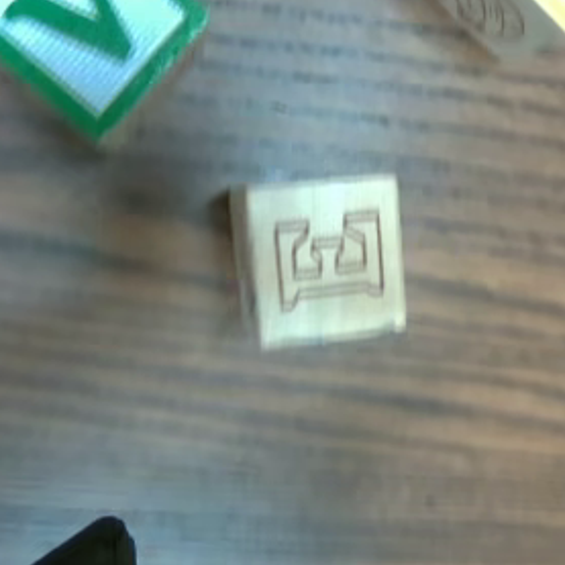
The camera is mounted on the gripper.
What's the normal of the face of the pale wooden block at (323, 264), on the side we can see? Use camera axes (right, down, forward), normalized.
[0.14, 0.10, -0.98]
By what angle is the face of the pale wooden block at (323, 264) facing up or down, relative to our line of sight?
Down by 4°.
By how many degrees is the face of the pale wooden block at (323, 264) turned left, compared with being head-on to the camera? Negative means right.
-12
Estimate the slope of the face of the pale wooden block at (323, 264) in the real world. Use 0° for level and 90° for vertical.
1°.
